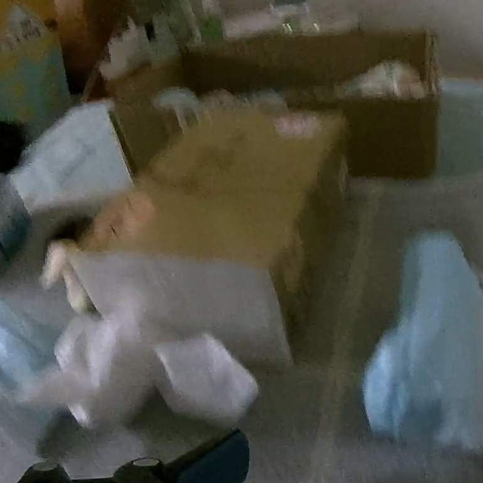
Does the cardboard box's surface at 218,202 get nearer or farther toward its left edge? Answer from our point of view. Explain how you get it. Normal (right, down, forward): x=-0.20, y=-0.77, z=-0.61
Result: farther
